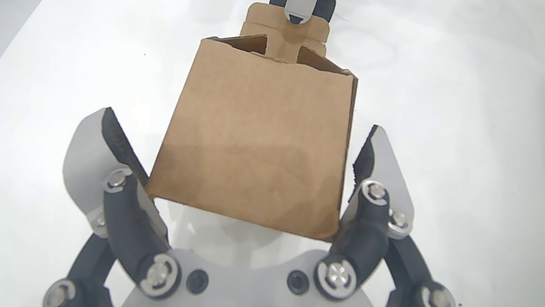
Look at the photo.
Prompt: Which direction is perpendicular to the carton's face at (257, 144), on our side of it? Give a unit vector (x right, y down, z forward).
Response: x=0.14, y=-0.20, z=-0.97

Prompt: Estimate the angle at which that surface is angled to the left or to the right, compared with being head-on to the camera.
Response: 5 deg to the right.

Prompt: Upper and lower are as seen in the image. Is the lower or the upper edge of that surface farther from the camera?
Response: The upper edge.

